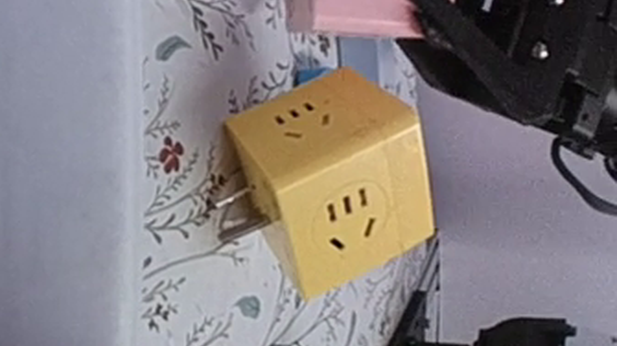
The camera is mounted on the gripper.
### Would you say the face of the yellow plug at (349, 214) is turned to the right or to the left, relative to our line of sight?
to the right

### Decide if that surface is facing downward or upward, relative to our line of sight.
downward

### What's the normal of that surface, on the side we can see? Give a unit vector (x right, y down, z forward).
(0.39, 0.44, -0.81)

